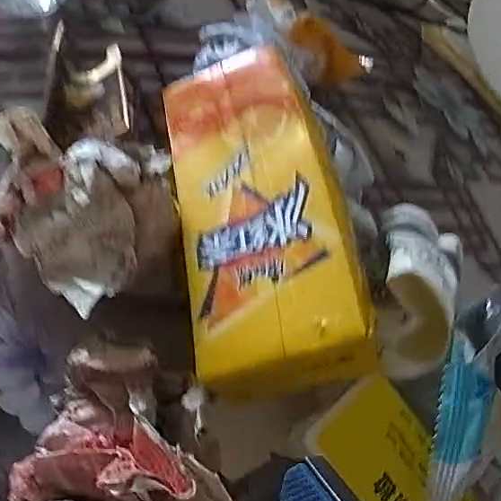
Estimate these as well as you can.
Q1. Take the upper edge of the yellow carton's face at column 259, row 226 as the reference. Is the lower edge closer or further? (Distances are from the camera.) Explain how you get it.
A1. Normal (right, down, forward): [-0.33, -0.47, -0.82]
Result: closer

